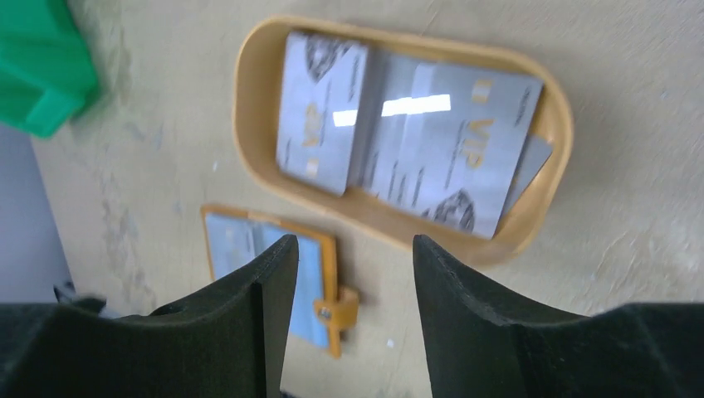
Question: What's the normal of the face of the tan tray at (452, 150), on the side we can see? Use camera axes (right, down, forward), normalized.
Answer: x=-0.50, y=0.26, z=-0.83

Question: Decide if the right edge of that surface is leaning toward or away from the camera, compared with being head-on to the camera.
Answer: toward

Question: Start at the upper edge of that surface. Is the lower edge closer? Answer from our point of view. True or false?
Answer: false

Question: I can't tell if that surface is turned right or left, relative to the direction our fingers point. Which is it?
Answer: left

